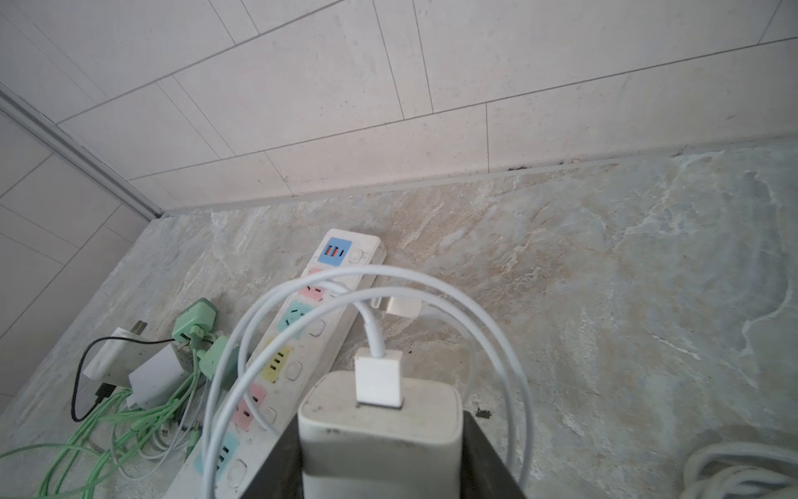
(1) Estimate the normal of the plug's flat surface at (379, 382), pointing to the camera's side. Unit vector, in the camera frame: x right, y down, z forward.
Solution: x=-0.15, y=0.06, z=-0.99
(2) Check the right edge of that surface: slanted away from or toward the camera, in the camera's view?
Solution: Toward the camera.
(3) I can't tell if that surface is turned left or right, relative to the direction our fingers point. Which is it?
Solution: Left.
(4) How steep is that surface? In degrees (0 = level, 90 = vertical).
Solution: 41 degrees.
